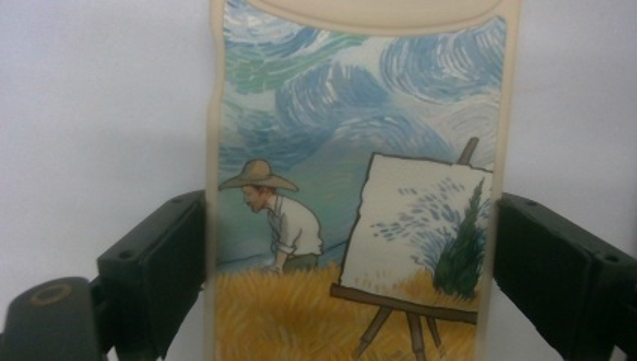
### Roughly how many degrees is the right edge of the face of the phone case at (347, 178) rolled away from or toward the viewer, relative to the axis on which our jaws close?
1 deg away from the viewer.

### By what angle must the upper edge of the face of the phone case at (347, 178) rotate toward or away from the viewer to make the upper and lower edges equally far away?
Turn it 2 deg away from the viewer.

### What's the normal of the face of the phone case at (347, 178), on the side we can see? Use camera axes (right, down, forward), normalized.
(0.02, 0.03, -1.00)

